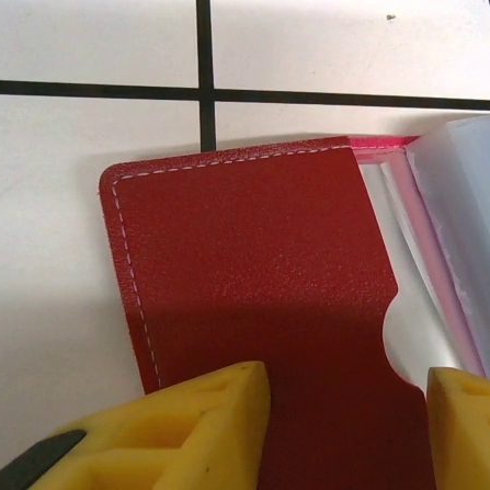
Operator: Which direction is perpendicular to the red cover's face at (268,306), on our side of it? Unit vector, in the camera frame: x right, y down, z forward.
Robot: [0.01, -0.19, -0.98]
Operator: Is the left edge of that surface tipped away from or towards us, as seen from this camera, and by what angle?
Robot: 4 degrees towards
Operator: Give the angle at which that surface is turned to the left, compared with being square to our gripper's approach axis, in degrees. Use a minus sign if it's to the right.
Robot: -17
